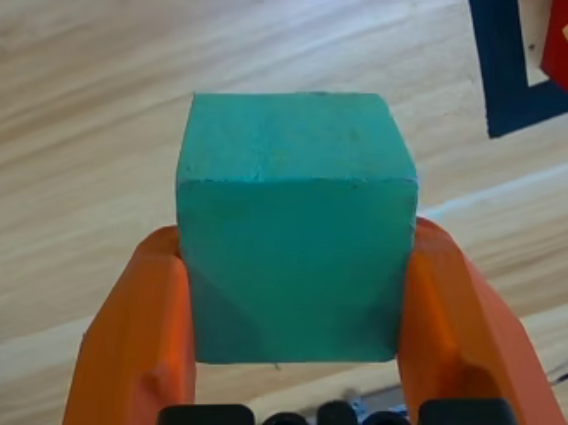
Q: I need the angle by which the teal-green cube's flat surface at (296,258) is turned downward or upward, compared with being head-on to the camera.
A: down by 33 deg
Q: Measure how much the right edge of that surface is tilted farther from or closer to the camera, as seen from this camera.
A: farther by 2 deg
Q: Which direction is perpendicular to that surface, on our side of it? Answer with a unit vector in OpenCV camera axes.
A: (0.02, 0.48, -0.88)
